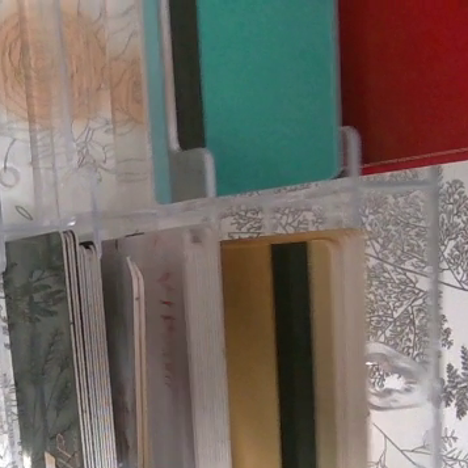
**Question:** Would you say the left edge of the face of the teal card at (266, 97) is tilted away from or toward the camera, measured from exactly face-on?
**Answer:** away

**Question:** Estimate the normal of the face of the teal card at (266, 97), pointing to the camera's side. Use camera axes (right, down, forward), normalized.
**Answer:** (-0.55, 0.02, -0.84)

